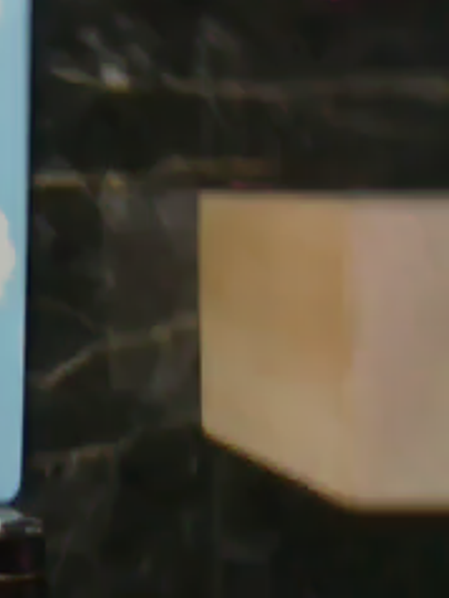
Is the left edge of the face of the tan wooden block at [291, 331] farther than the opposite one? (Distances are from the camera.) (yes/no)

Yes.

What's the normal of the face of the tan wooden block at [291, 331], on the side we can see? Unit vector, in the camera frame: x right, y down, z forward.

x=-0.88, y=0.06, z=-0.46

